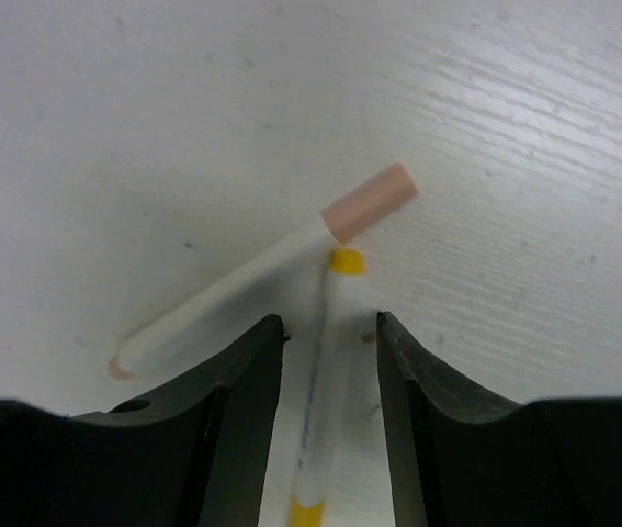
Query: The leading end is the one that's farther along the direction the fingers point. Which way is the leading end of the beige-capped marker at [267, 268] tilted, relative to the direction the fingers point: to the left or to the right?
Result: right
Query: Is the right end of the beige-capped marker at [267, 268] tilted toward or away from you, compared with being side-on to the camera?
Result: toward
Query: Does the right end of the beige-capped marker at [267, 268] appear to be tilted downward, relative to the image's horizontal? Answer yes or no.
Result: no
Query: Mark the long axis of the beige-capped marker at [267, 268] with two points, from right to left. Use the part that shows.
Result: [411, 178] and [106, 368]
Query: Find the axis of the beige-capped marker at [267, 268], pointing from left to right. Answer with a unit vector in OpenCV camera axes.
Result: [0.84, -0.51, -0.19]
